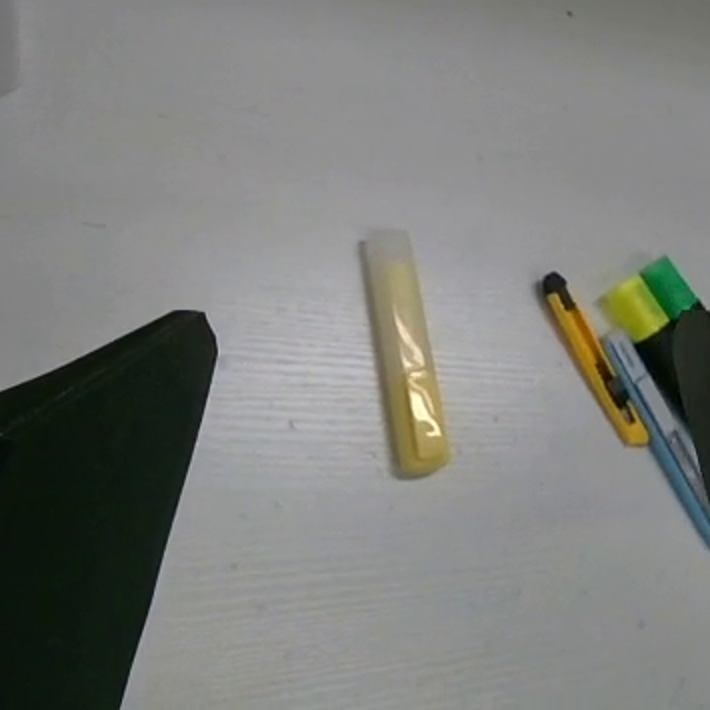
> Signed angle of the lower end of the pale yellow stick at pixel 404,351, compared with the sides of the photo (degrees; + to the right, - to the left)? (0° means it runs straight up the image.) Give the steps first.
Ends: lower 425,476; upper 383,230
Result: 10
